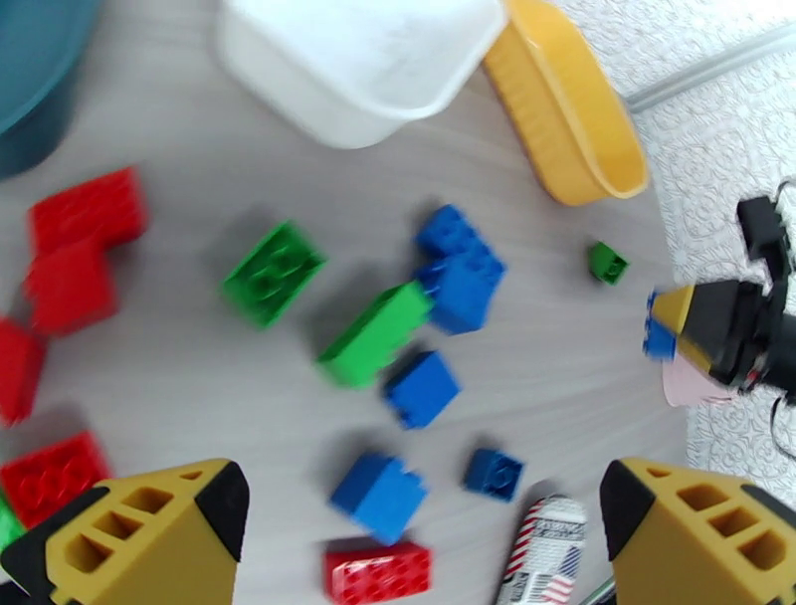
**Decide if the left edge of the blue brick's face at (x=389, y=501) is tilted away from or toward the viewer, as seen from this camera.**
toward

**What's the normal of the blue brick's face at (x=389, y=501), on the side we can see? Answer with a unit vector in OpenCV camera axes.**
(0.54, -0.20, -0.82)

